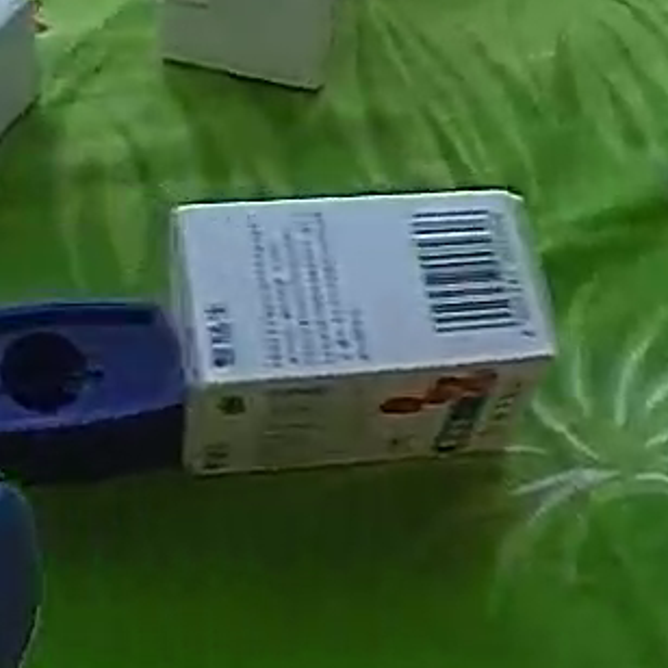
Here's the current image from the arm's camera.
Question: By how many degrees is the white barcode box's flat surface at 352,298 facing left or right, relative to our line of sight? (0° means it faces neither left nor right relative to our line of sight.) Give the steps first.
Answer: Normal (right, down, forward): [0.15, -0.49, -0.86]
Result: 11° right.

